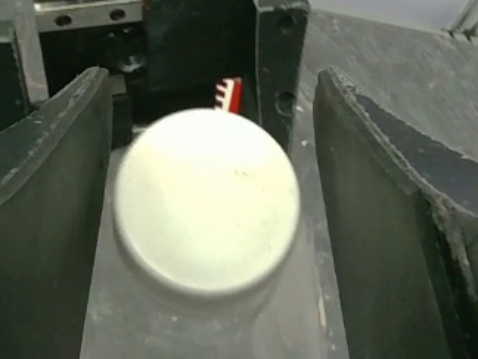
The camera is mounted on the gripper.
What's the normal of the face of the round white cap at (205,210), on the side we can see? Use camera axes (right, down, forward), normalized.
(0.13, -0.35, -0.93)
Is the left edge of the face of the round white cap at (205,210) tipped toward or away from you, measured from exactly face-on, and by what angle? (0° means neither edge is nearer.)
Toward by 5°
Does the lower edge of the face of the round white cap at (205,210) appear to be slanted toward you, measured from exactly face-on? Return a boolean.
True
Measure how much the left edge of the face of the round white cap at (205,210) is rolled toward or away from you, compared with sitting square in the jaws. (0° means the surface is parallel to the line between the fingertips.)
Toward by 6°
